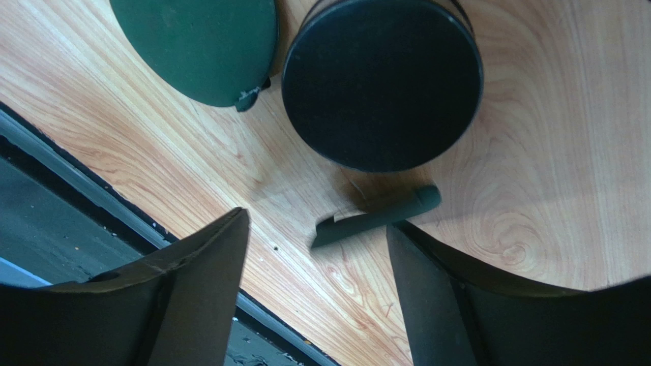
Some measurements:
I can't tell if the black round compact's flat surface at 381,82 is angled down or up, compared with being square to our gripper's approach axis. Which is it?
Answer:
up
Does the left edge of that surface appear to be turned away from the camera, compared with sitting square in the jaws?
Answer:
yes
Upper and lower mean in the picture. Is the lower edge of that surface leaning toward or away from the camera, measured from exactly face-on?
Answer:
away
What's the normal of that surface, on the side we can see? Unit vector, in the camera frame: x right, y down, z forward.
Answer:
x=-0.15, y=0.67, z=-0.73
